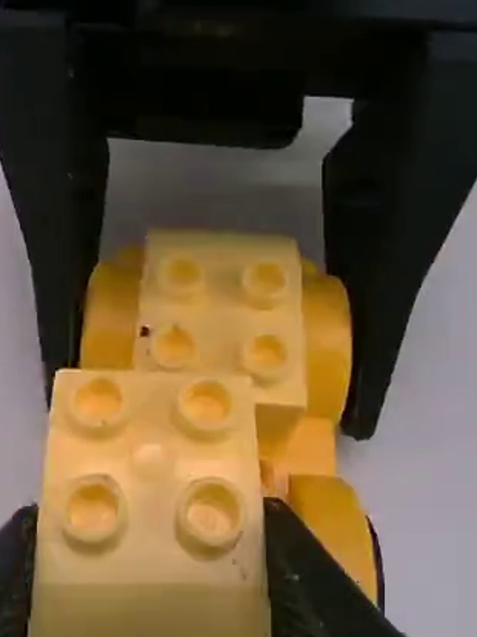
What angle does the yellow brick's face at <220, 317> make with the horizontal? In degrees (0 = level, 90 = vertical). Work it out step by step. Normal (right, down, forward): x=0.14, y=-0.48, z=-0.86
Up: x=0.12, y=-0.51, z=-0.85
Result: 2°.
